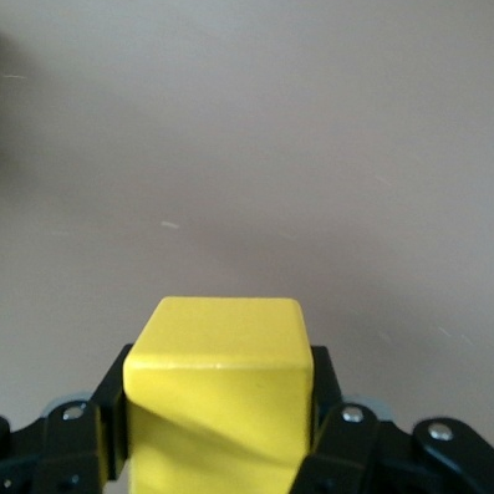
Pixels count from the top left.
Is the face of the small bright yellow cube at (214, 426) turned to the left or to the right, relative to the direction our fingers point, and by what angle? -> right by 1 deg
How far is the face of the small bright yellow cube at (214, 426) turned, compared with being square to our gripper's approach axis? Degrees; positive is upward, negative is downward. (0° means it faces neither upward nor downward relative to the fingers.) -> -1
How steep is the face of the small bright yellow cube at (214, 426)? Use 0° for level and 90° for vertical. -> 5 deg
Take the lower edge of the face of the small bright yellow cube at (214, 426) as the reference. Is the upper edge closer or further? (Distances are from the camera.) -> closer
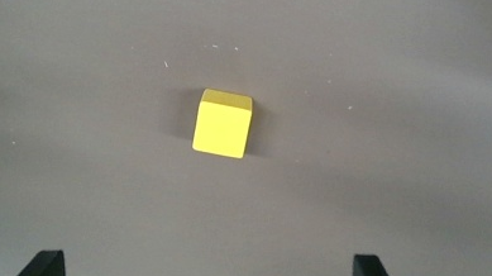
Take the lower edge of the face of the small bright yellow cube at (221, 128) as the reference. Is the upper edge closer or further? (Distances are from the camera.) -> closer
